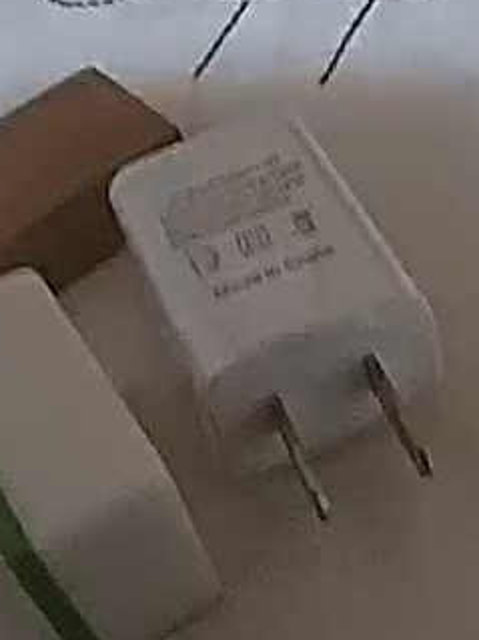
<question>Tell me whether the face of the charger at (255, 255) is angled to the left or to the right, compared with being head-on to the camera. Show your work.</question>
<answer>Normal (right, down, forward): (-0.23, -0.64, -0.73)
Result: Left.</answer>
